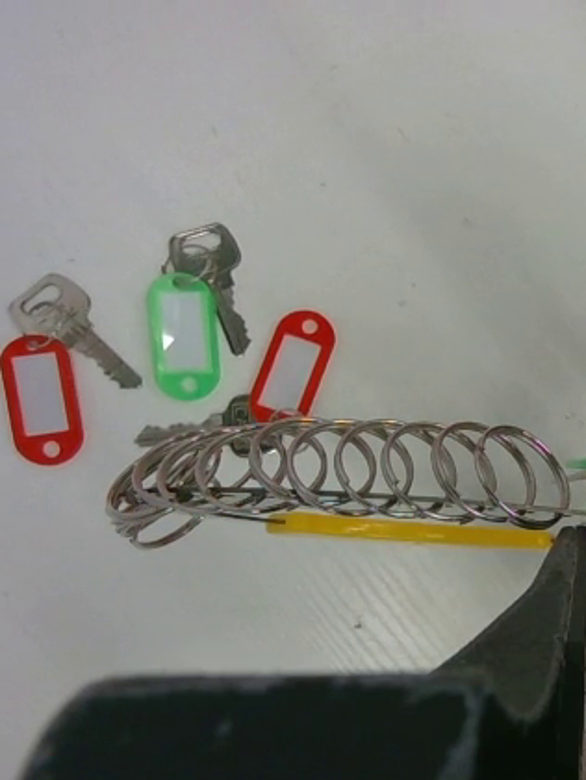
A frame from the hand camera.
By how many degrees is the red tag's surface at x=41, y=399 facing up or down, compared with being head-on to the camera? 7° up
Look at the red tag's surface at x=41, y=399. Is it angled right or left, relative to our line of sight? Left
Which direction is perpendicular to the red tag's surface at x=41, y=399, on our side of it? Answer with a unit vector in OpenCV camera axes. x=-0.21, y=-0.13, z=-0.97
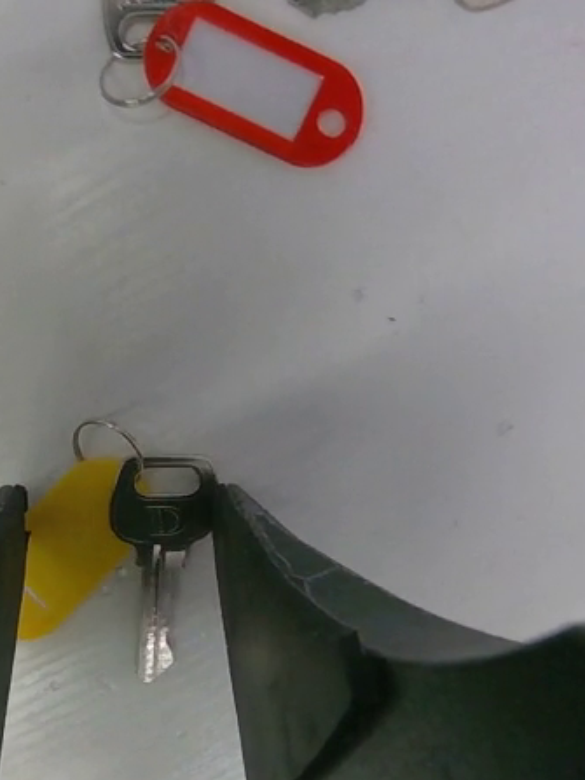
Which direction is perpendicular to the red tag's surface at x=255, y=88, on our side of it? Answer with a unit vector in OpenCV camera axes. x=0.20, y=0.08, z=-0.98
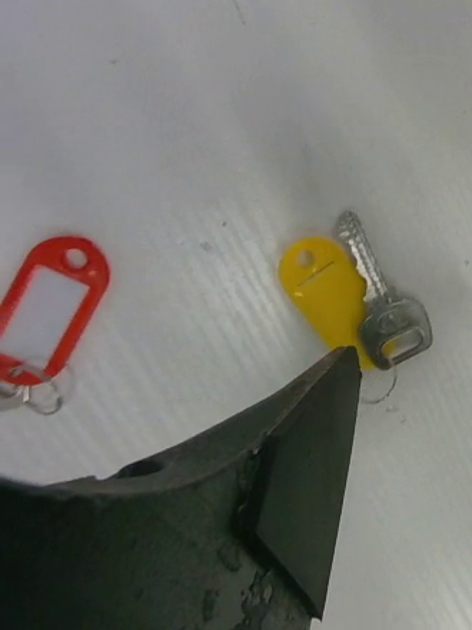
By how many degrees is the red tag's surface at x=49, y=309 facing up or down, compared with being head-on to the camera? 14° down
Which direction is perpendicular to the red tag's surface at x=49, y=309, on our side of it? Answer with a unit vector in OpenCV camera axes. x=-0.19, y=0.23, z=-0.95
